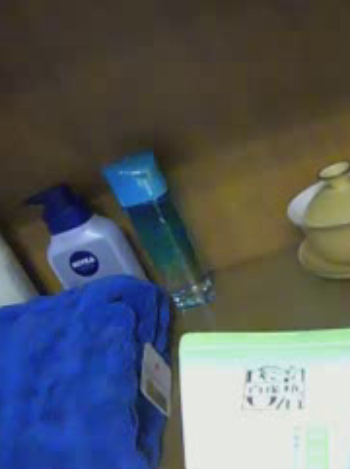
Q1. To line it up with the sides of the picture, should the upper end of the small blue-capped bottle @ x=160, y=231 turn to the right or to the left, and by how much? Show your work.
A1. Ends: upper x=125, y=156; lower x=196, y=306
Result: turn it 25 deg right

